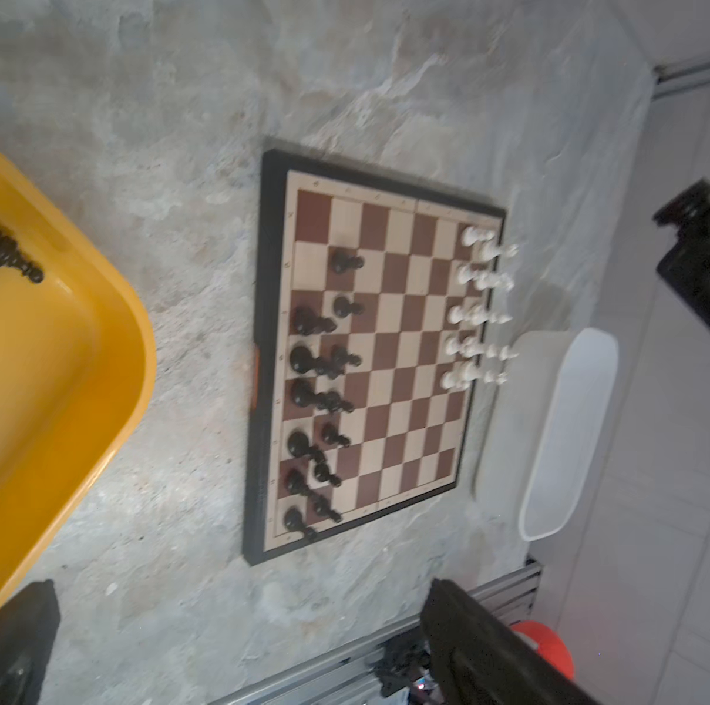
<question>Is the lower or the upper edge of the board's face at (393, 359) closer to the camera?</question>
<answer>upper</answer>
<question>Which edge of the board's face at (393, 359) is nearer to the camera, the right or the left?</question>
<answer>left</answer>
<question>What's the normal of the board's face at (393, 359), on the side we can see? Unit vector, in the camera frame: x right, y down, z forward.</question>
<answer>x=0.72, y=0.18, z=-0.67</answer>
